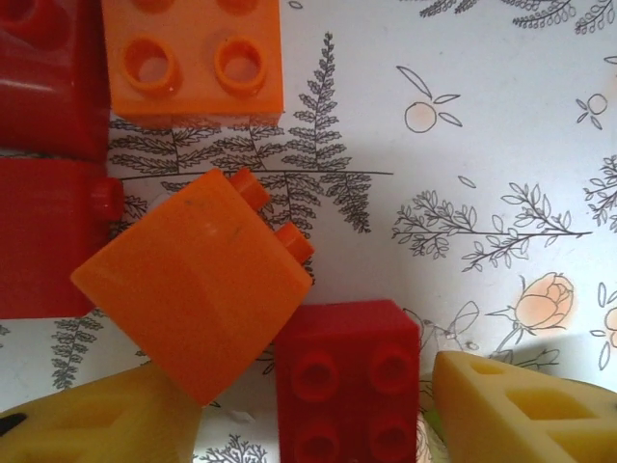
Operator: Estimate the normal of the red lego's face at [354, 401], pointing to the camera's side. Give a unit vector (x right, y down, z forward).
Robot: [0.08, 0.18, -0.98]
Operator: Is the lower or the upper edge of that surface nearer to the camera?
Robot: the upper edge
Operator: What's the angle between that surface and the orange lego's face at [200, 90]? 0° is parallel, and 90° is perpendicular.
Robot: 4°
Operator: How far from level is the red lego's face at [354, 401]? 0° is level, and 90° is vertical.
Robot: 5°
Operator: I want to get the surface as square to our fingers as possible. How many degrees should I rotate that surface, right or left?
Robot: turn it left by 6°
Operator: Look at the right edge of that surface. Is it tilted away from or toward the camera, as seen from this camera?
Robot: away from the camera
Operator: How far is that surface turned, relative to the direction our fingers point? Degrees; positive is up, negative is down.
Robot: 15
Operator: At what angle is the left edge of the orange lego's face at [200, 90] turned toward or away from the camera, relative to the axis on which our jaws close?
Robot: toward the camera by 7°
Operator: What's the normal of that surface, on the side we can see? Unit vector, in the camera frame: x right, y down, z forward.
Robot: [0.10, 0.11, -0.99]
